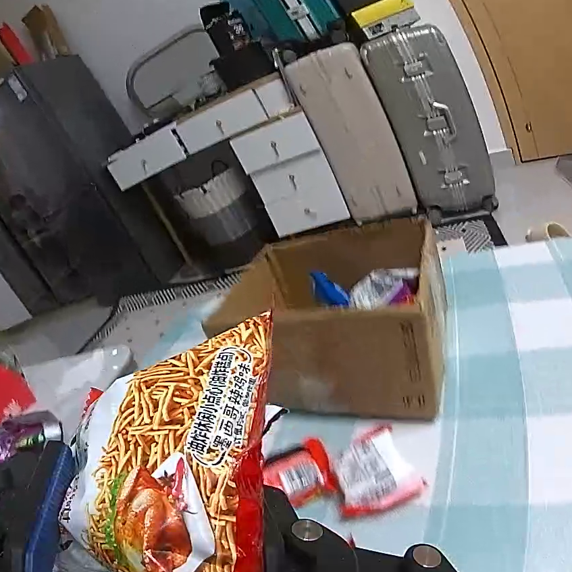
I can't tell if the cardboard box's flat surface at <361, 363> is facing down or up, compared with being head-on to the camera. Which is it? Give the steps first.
Normal (right, down, forward): (-0.36, 0.51, -0.78)
Result: Down.
